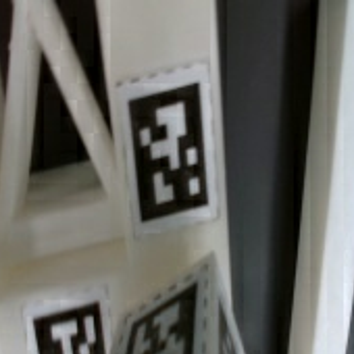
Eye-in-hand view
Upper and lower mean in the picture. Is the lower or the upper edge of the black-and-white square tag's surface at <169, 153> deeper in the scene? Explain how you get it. Normal (right, down, forward): [0.05, 0.23, -0.97]
Result: Lower
